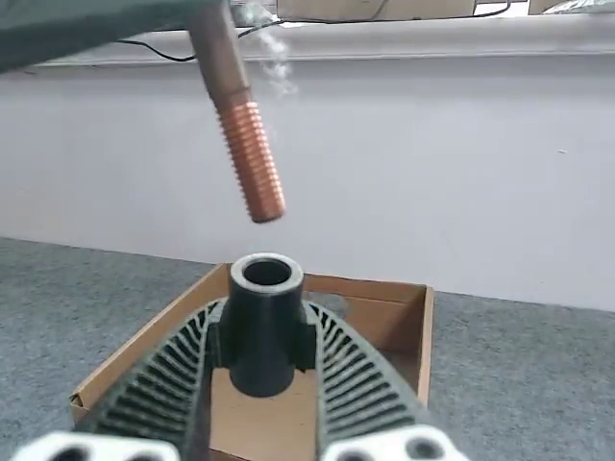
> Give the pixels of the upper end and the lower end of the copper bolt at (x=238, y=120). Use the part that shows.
(x=203, y=3) and (x=269, y=221)
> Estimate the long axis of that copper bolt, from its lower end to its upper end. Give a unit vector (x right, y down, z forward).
x=-0.25, y=-0.91, z=-0.32
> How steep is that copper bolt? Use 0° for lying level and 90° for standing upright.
76°.
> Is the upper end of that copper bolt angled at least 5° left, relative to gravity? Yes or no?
Yes.
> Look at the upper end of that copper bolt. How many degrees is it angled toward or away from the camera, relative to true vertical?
3° away from the camera.
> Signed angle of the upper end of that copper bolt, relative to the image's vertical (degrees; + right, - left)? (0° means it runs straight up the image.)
-17
